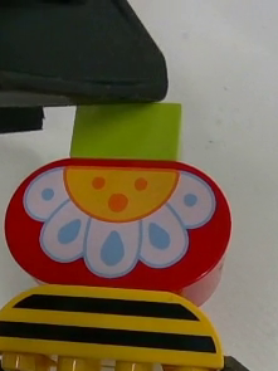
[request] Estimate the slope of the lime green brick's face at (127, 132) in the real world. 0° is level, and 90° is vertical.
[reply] 4 degrees
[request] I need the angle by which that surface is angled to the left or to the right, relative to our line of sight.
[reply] Left by 6 degrees
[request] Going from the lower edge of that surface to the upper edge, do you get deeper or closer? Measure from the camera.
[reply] Deeper
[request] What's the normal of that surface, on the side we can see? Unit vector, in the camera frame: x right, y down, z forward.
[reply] [-0.07, -0.44, -0.90]
